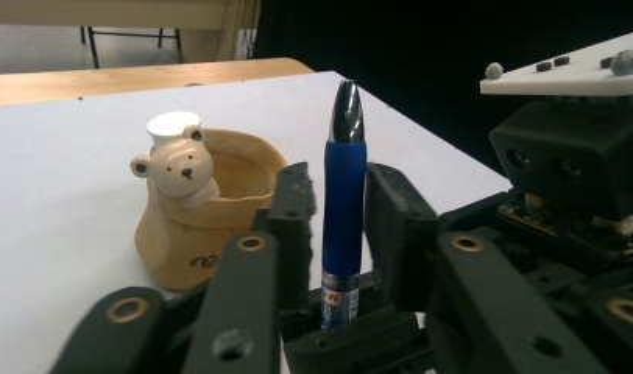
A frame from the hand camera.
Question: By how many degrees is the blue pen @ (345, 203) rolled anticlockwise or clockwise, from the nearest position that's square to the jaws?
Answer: 2 degrees clockwise

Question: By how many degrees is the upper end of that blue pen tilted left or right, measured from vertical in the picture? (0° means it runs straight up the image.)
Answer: 2 degrees right

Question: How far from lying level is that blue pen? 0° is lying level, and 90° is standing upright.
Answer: 50 degrees

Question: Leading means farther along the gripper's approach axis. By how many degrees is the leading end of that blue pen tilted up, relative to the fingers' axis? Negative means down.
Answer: 73

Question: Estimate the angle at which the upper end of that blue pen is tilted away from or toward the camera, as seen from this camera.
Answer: 4 degrees toward

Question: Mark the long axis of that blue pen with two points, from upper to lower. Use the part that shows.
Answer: (350, 80) and (339, 329)

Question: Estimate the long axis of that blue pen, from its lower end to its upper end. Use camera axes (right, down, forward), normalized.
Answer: (0.04, -1.00, -0.01)

